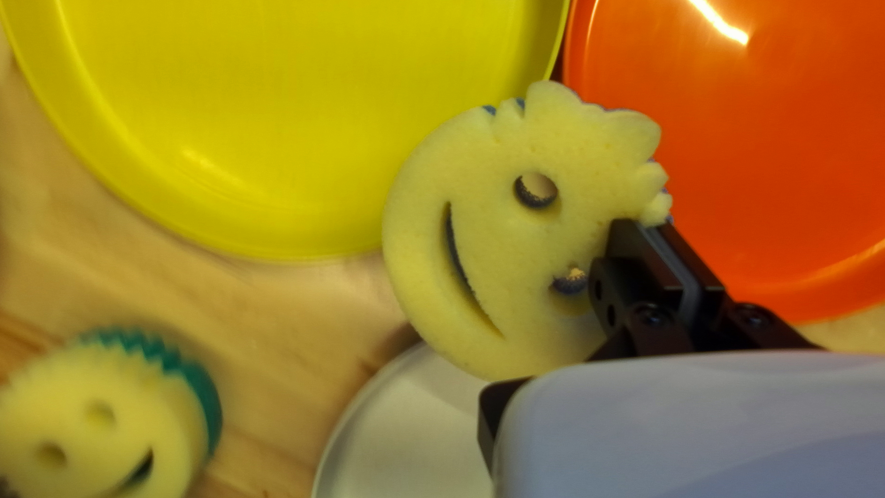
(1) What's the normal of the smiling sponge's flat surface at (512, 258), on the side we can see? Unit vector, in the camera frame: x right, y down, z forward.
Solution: x=-0.24, y=0.32, z=-0.91
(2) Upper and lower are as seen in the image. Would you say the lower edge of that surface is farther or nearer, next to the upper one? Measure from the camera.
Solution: Farther.
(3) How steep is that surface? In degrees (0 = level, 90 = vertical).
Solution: 17 degrees.
